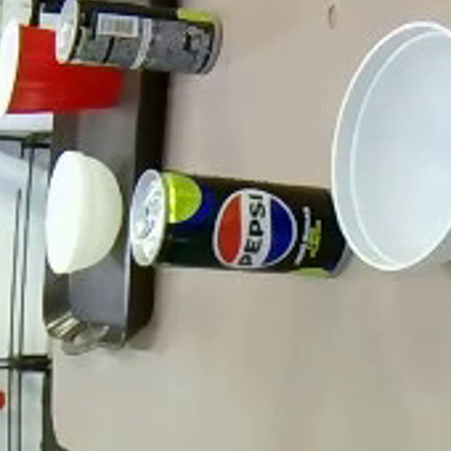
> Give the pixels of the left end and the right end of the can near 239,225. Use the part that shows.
129,217 and 348,236
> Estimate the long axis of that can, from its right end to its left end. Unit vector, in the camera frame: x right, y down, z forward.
x=-0.92, y=-0.09, z=-0.38
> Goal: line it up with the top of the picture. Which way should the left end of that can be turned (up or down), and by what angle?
turn it down by 5°
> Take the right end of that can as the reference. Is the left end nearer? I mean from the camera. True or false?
true
